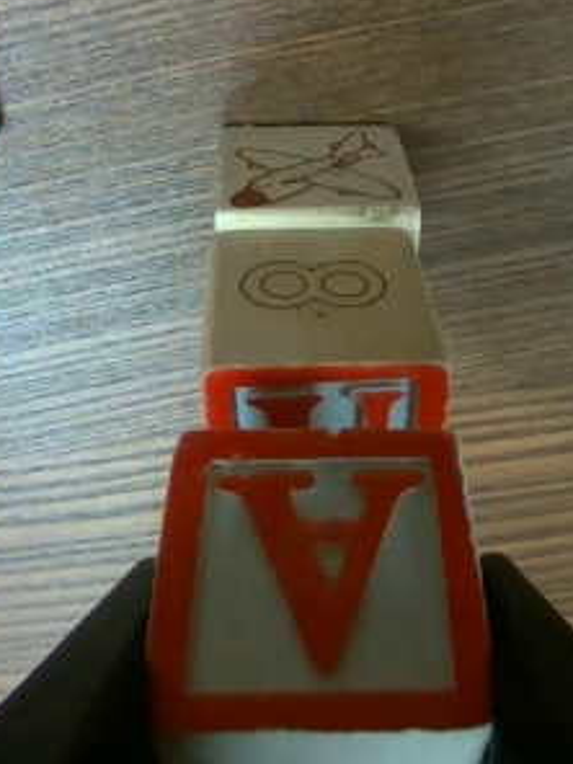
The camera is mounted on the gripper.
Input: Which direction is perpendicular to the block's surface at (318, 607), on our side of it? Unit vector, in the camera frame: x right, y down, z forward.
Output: [-0.03, -0.54, -0.84]
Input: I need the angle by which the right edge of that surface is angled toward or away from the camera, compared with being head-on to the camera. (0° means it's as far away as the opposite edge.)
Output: 0 deg.
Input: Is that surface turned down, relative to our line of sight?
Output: No.
